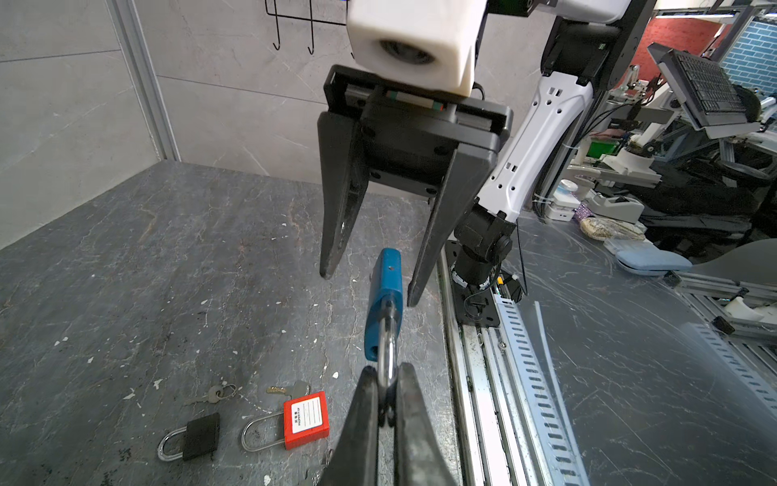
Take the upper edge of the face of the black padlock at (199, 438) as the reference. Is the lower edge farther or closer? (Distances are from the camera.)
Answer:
Closer.
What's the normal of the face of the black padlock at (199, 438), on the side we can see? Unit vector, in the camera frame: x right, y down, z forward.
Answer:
[0.14, -0.75, -0.64]
